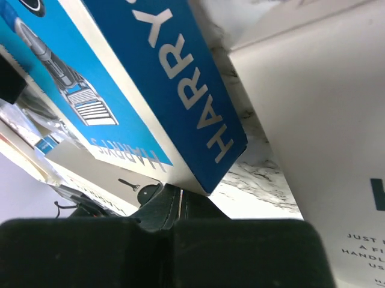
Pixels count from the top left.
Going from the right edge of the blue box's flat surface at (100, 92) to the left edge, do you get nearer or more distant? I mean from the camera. More distant.
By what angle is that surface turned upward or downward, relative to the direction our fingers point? Downward by 4 deg.
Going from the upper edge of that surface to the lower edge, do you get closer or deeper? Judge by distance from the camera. Deeper.
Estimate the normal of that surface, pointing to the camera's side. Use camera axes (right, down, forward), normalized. [-0.59, 0.66, -0.47]
